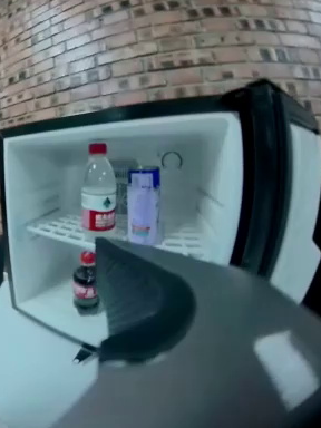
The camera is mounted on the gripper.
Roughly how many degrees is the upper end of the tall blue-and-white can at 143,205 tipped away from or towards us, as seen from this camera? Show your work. Ends: upper 143,167; lower 141,244
Axis, lower to upper (right, down, forward): x=0.05, y=-0.96, z=-0.29
Result: Towards us by 15°.
